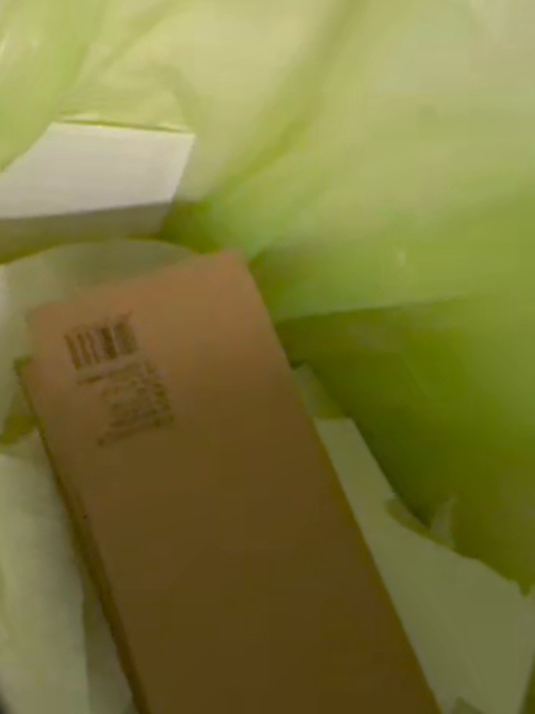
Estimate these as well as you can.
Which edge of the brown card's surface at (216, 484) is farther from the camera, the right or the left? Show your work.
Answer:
Normal (right, down, forward): [0.28, -0.25, -0.93]
Result: right
